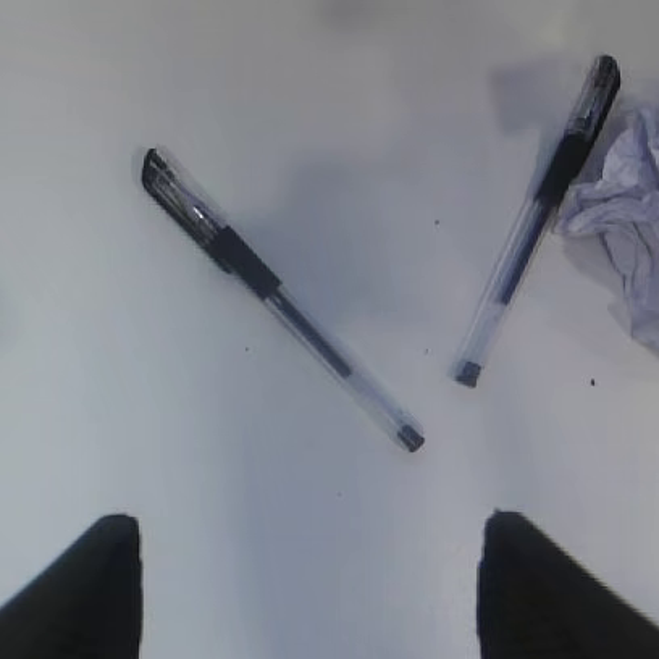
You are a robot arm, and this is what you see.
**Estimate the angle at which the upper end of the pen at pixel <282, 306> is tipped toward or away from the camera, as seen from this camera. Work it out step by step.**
Ends: upper <141, 158>; lower <418, 448>
Axis, lower to upper (right, down, forward): (-0.68, -0.72, -0.16)
Result: toward by 6 degrees

